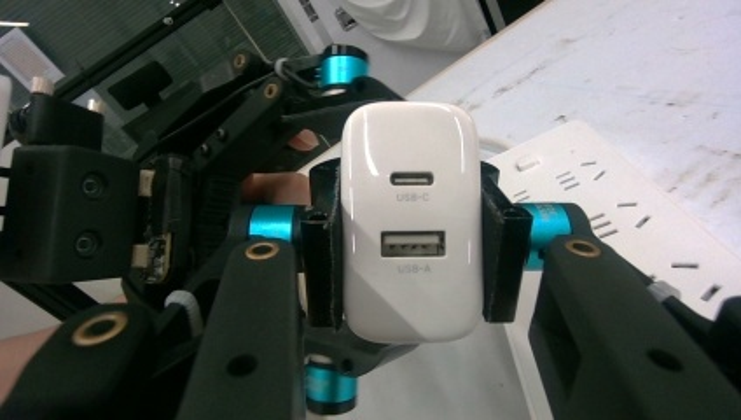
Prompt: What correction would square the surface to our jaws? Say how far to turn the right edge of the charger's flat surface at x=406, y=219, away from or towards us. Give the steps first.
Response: Normal (right, down, forward): [-0.02, -0.02, -1.00]
Line between the fingertips: [1.00, 0.01, 0.01]
Result: turn it 1° away from us

